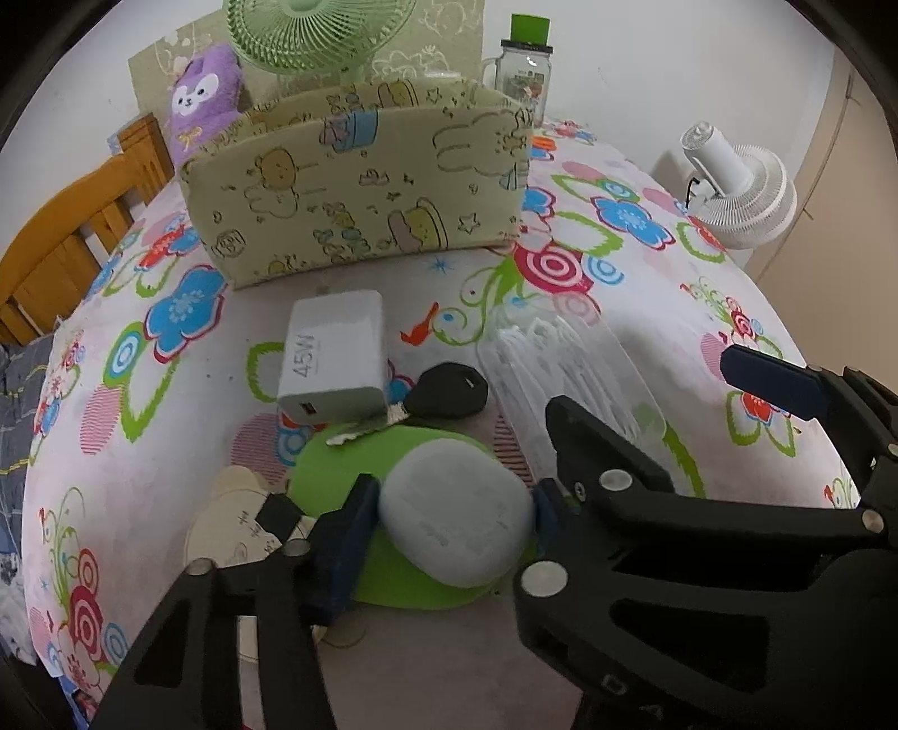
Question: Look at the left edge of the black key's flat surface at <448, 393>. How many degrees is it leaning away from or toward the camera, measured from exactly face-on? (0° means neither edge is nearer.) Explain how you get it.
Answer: Normal (right, down, forward): [0.07, -0.66, -0.75]
Result: 5° toward the camera

